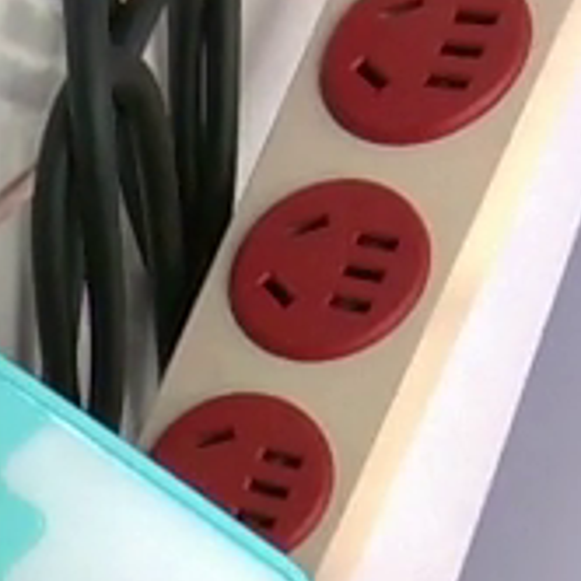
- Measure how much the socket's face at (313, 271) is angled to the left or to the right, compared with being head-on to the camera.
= 8 deg left
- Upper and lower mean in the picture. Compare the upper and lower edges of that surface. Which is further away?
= upper
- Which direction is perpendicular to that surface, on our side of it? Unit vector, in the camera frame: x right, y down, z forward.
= (-0.14, -0.41, -0.90)
